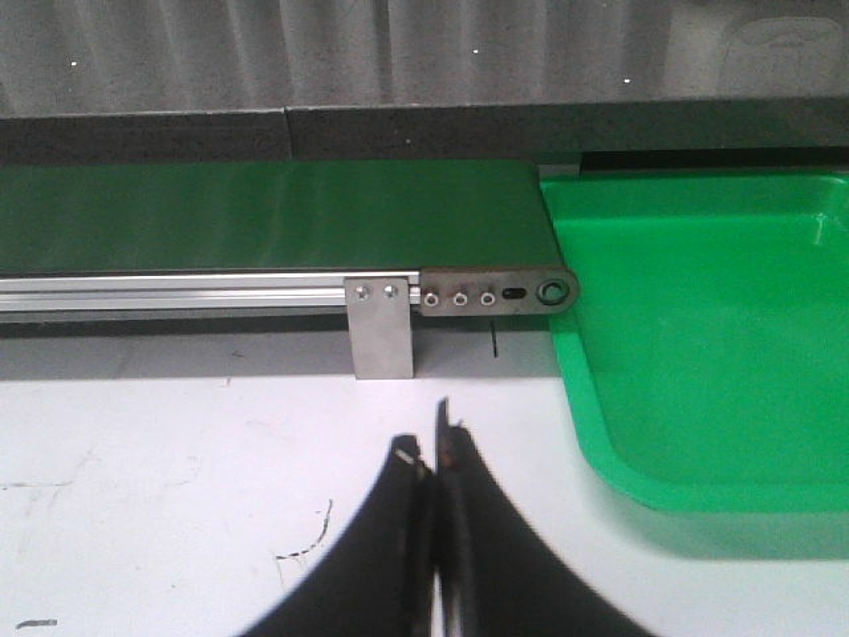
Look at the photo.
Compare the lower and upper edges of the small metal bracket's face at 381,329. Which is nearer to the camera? Upper.
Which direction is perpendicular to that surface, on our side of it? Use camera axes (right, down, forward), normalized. (0.00, 0.58, -0.82)
